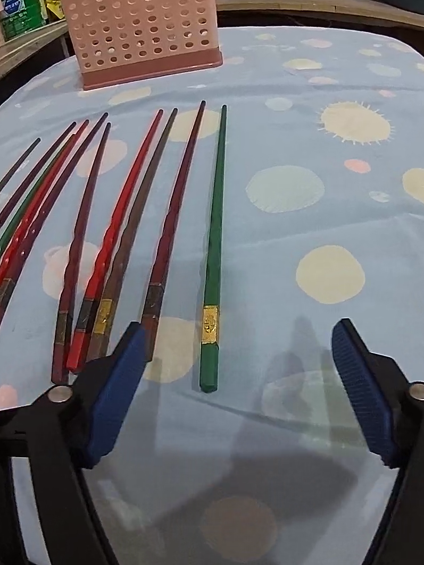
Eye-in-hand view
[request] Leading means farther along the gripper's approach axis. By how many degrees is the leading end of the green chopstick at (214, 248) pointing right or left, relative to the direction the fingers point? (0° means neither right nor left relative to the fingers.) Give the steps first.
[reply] Ends: upper (224, 104); lower (207, 392)
Axis, lower to upper (right, down, forward): x=0.05, y=-0.84, z=0.54
Fingers: x=0.08, y=-0.37, z=0.93
Result: 0 deg
